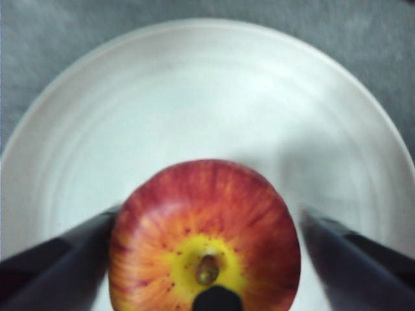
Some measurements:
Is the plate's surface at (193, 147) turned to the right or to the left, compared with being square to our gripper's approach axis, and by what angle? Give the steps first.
Normal (right, down, forward): x=-0.12, y=-0.19, z=-0.97
Fingers: x=0.01, y=-0.37, z=0.93
Result: 7 degrees left
